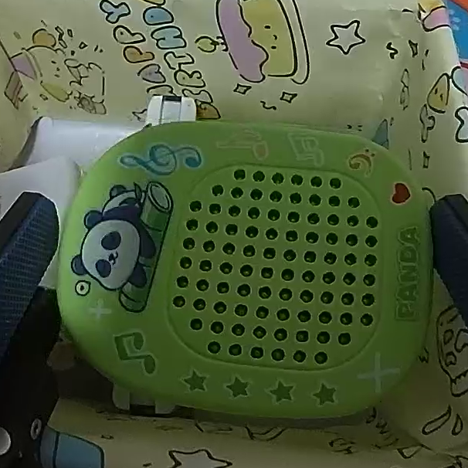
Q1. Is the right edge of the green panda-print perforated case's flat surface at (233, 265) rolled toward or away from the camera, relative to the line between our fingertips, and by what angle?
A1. toward the camera by 1 degree

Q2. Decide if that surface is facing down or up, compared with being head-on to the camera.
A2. up

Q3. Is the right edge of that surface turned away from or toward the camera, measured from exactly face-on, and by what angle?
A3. toward the camera by 2 degrees

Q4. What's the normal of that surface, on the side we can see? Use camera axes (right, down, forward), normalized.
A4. x=-0.03, y=-0.25, z=-0.97

